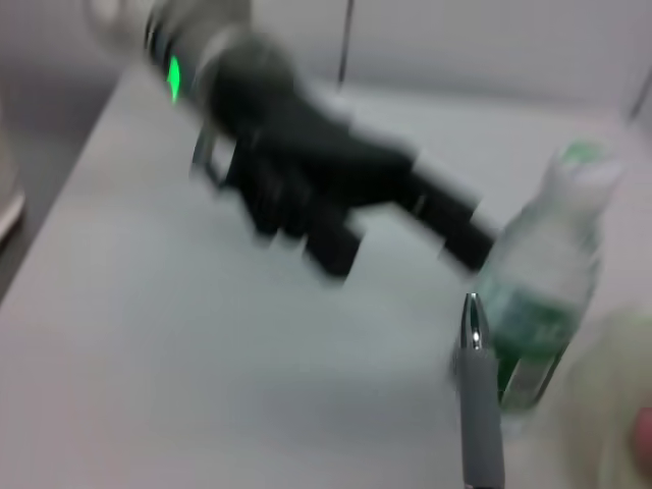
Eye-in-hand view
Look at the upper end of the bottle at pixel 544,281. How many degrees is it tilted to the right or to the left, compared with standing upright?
8 degrees left.

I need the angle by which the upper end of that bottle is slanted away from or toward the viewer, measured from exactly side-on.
33 degrees toward.

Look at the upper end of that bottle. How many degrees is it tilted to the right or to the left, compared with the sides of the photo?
16 degrees right.

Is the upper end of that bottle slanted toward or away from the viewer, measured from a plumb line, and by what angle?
7 degrees away.

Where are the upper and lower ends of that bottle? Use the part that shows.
584,141 and 506,420

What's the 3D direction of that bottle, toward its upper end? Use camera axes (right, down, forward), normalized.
(0.05, -0.86, -0.52)

